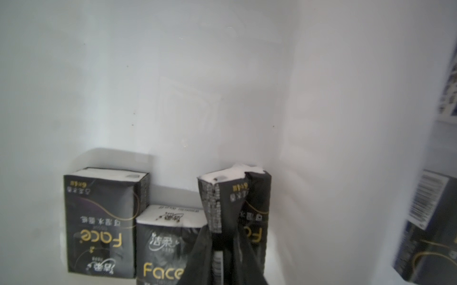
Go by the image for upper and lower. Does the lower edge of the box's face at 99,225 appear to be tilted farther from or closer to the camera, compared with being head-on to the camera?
farther
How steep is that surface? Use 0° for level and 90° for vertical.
1 degree
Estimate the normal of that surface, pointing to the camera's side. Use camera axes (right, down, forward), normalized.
x=-0.02, y=0.13, z=-0.99
